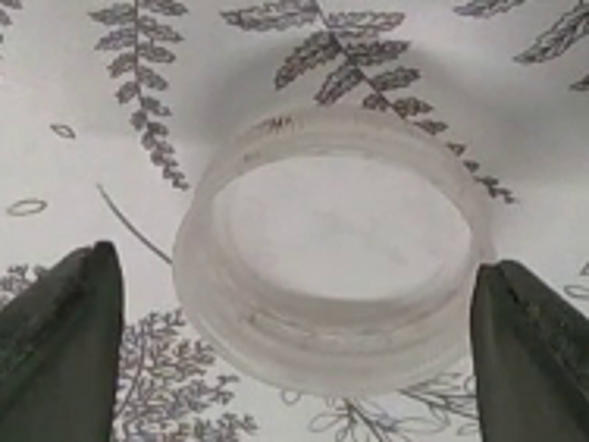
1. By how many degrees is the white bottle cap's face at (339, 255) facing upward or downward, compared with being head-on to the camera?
Downward by 40 deg
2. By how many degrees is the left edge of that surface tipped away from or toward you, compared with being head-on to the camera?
Away from me by 5 deg
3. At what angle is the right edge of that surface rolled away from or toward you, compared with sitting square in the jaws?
Toward me by 5 deg
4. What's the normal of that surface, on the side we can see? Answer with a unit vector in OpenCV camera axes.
(-0.10, 0.62, -0.78)
